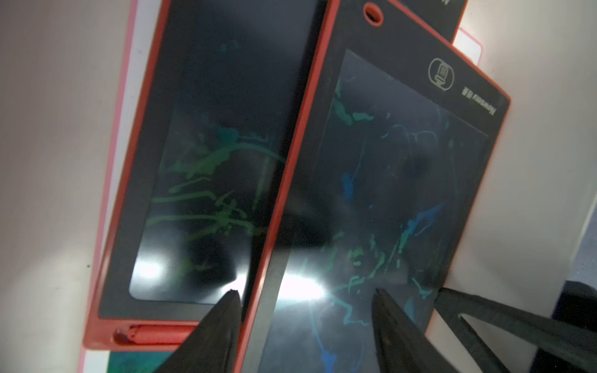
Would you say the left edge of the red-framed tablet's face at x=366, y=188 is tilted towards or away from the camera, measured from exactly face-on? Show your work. Normal (right, down, forward): (0.32, 0.23, -0.92)
Result: towards the camera
